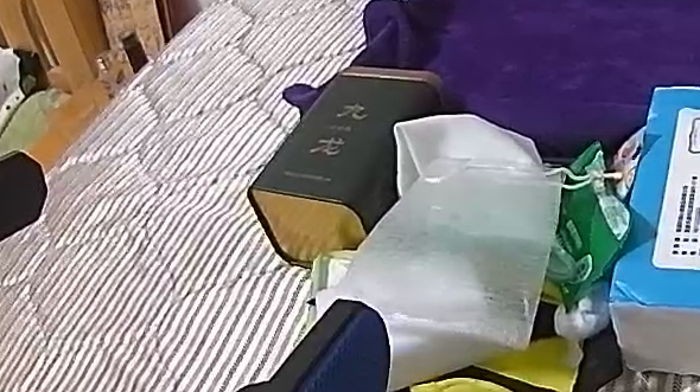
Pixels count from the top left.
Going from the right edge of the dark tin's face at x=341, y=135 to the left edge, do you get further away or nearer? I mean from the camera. further away
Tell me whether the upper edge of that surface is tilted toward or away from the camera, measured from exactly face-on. away from the camera
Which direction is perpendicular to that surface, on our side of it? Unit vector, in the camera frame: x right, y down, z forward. (-0.29, -0.72, -0.63)
